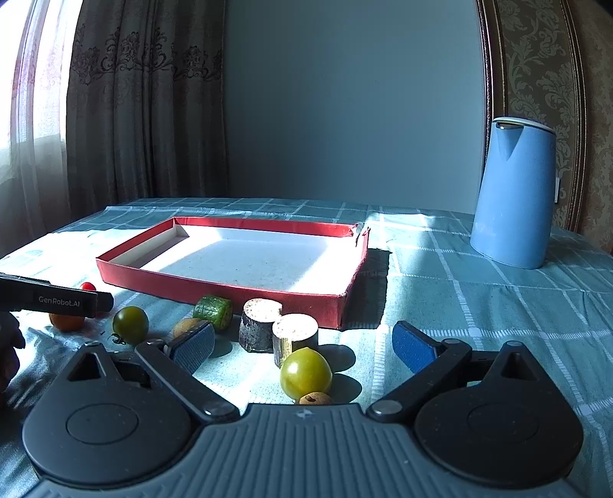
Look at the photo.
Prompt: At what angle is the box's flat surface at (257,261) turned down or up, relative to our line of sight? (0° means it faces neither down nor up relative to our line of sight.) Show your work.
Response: Normal (right, down, forward): x=-0.01, y=-0.91, z=-0.41
Result: 64° up

